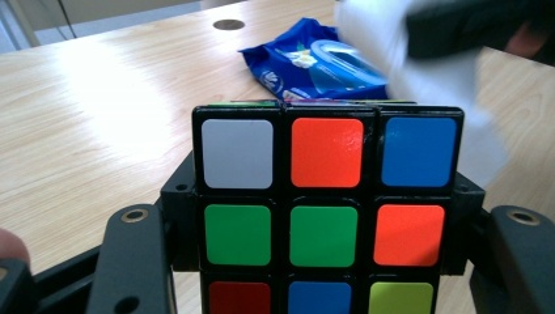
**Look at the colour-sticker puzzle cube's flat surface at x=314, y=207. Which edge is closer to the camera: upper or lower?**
Upper

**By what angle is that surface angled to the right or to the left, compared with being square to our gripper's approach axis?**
3° left

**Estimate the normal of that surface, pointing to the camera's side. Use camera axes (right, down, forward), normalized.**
(-0.05, 0.17, -0.98)

